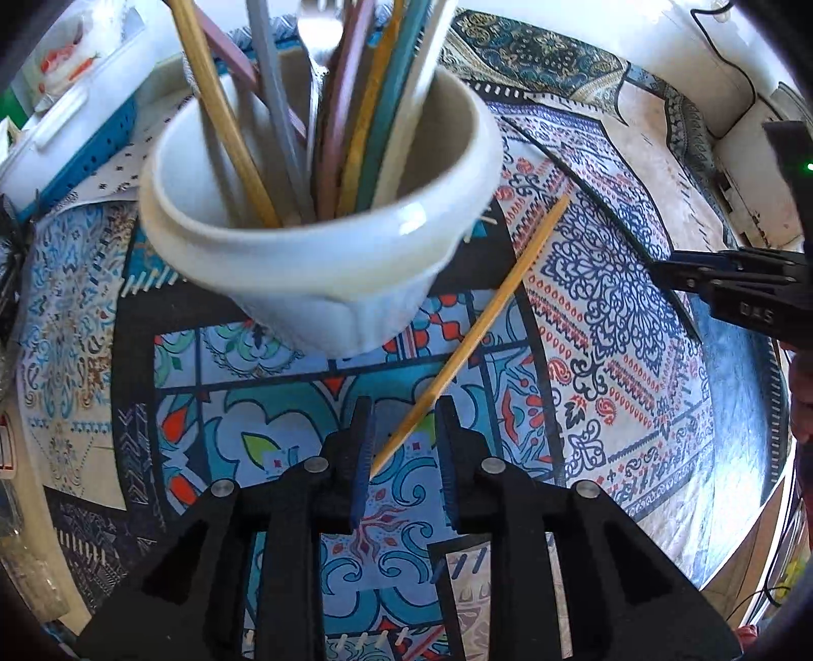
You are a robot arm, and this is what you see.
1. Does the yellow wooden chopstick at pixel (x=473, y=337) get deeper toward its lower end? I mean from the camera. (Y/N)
N
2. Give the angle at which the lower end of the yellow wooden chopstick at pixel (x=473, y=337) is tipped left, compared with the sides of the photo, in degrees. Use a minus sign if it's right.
35
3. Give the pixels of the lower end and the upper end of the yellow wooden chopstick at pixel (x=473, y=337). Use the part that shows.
(x=369, y=475) and (x=567, y=192)
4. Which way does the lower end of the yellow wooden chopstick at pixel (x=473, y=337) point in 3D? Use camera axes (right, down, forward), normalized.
(-0.61, 0.75, -0.28)
